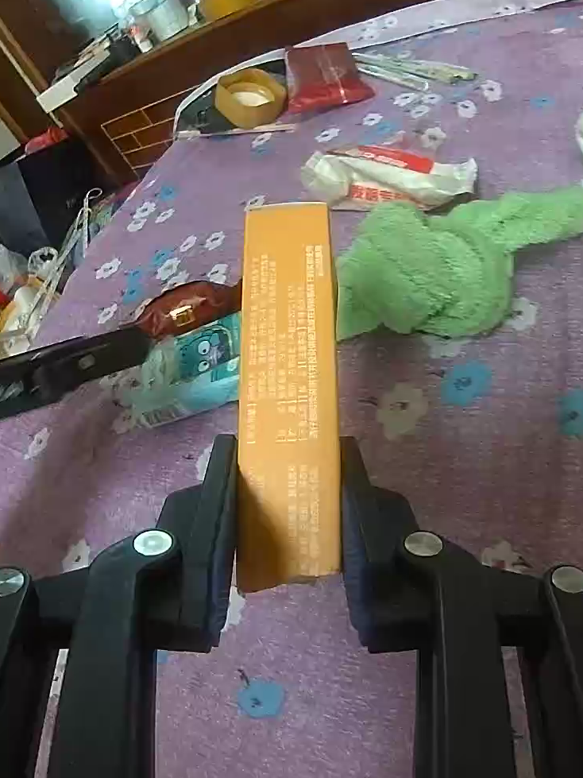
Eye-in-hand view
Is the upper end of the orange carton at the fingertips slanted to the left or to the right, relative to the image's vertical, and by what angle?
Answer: 0°.
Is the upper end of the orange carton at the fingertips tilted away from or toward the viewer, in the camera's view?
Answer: Away from the viewer.
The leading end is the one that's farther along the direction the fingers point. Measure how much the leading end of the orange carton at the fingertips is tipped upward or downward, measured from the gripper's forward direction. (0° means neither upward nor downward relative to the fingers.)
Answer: Upward by 49°.
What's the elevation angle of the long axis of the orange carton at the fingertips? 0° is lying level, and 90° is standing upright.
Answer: 16°.
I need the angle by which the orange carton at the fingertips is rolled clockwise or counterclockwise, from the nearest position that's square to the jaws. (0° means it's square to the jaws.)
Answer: Clockwise by 1°.
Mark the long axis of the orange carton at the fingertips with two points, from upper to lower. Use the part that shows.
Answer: 288,203 and 286,592
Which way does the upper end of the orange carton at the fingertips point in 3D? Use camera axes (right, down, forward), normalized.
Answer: (0.00, -0.95, 0.31)
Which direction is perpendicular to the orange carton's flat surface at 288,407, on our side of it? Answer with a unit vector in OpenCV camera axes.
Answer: (-0.13, -0.31, -0.94)
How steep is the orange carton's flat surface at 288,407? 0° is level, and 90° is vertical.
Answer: 24°.
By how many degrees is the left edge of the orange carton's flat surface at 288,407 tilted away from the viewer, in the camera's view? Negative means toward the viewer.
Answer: 8
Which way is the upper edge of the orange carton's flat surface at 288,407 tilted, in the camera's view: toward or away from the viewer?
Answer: Away from the viewer.
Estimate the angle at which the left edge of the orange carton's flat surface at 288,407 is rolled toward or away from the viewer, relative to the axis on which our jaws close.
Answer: Away from the viewer by 9°.
